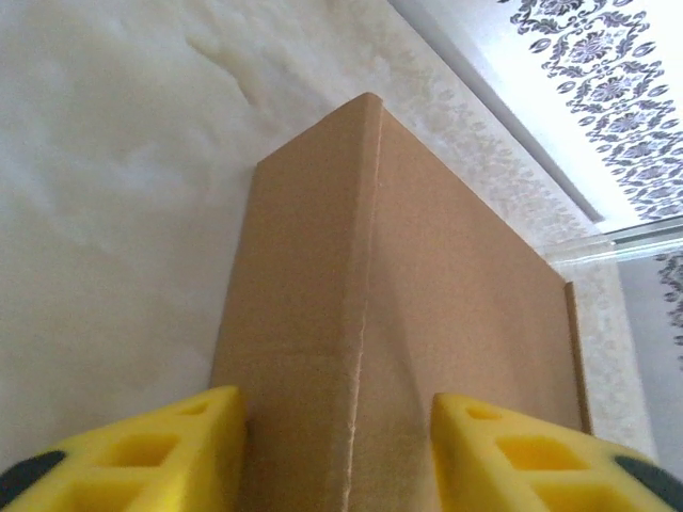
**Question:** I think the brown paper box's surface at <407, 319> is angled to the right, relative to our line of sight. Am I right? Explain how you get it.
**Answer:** Normal (right, down, forward): (0.73, -0.22, -0.64)
Result: Yes

